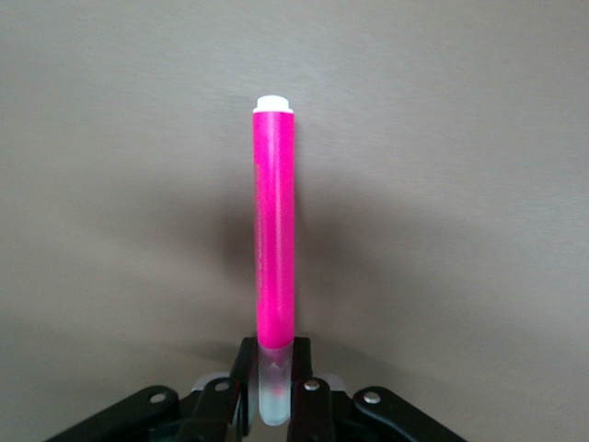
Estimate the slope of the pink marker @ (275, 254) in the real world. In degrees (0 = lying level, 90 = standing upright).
1°
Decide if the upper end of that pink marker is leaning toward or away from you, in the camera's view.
toward me
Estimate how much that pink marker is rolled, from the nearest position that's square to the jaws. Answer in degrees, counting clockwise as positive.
2
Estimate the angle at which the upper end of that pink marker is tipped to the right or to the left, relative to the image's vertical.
0°
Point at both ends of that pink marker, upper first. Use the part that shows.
(274, 96) and (276, 424)
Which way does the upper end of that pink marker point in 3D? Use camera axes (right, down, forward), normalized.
[0.01, -0.98, -0.18]
